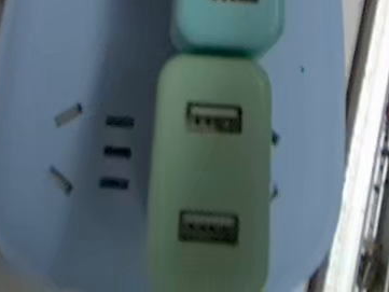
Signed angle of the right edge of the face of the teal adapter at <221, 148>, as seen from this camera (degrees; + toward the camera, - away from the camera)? -2
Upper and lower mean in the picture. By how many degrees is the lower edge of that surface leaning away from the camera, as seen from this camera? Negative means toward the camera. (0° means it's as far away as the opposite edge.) 0
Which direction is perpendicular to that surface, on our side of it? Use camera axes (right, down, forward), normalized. [0.00, 0.01, -1.00]
